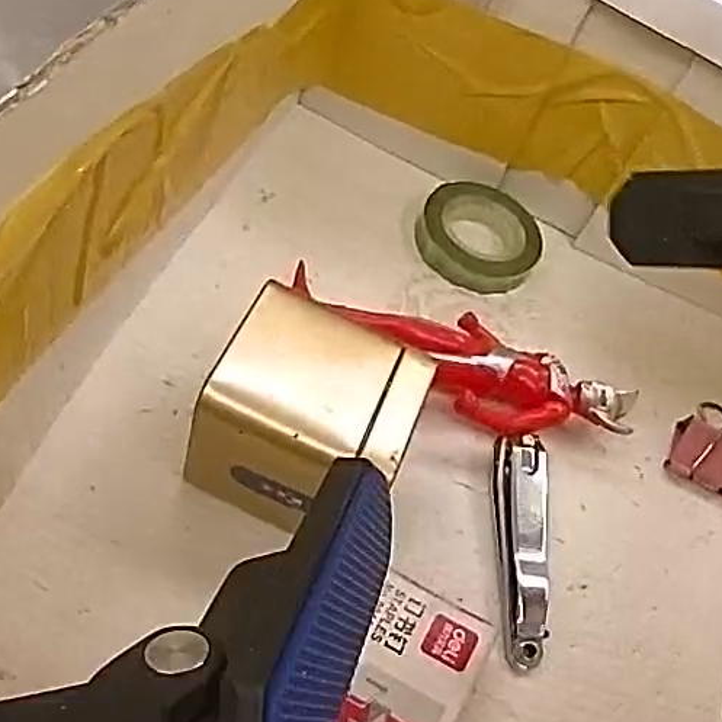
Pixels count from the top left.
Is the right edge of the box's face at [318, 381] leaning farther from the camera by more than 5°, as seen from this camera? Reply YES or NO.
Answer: YES
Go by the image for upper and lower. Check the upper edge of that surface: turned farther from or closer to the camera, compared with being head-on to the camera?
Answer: Farther from the camera
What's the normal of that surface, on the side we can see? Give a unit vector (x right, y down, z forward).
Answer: x=0.26, y=-0.55, z=-0.79
